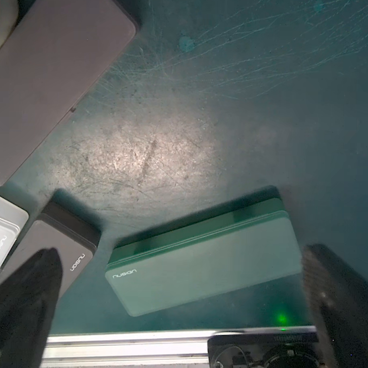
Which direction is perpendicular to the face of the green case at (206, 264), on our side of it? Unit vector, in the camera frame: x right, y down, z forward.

[-0.01, 0.54, -0.84]

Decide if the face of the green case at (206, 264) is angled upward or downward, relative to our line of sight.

downward

